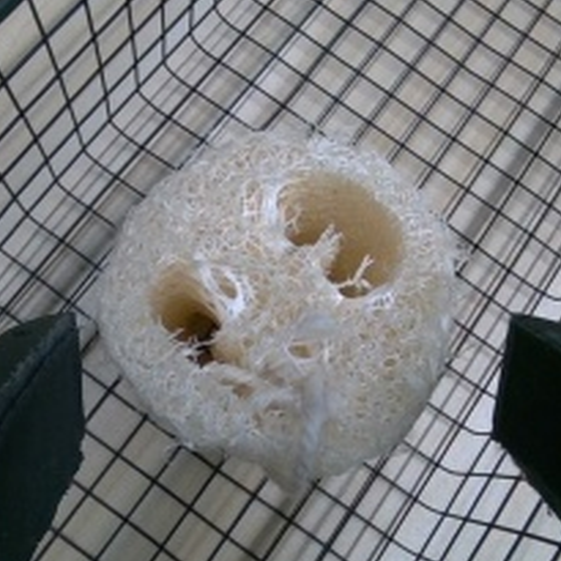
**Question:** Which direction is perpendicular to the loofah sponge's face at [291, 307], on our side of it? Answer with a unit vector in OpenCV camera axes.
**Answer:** (0.06, -0.43, -0.90)

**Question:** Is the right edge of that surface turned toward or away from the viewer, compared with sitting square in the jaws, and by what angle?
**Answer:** 0 deg

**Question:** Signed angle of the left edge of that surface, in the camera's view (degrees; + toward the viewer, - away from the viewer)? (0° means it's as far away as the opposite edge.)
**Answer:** 5

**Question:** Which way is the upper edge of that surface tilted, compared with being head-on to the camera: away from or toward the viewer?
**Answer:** Away

